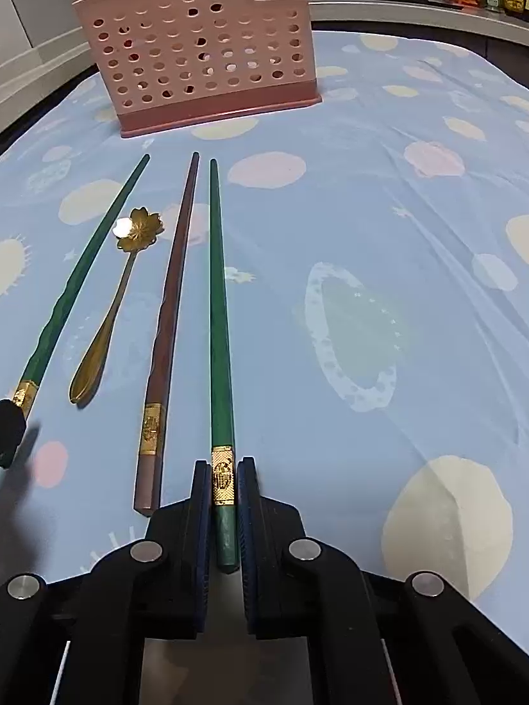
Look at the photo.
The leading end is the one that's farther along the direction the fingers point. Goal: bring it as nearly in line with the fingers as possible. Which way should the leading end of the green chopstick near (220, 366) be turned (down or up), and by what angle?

Turn it down by 41 deg

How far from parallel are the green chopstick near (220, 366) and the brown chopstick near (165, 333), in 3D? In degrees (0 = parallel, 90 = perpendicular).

3 deg

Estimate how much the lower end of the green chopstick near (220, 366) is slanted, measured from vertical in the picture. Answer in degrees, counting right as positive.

2

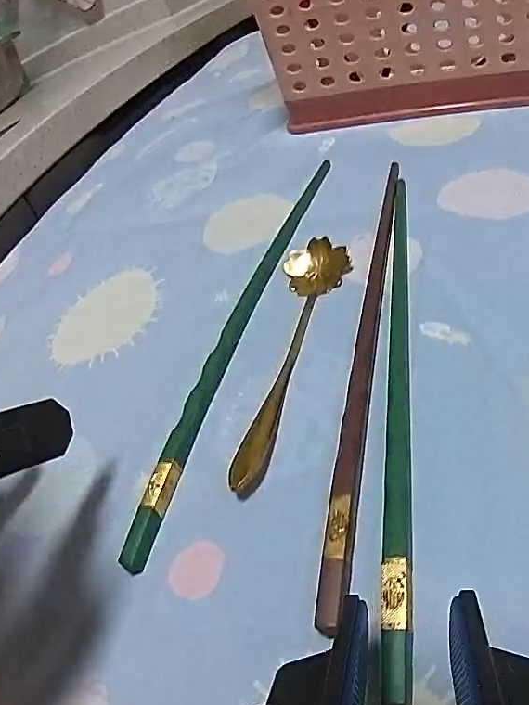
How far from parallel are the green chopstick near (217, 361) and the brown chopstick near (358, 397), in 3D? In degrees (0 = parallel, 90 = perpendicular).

7 deg

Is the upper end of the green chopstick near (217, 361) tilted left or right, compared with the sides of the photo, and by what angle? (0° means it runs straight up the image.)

Right by 26 deg

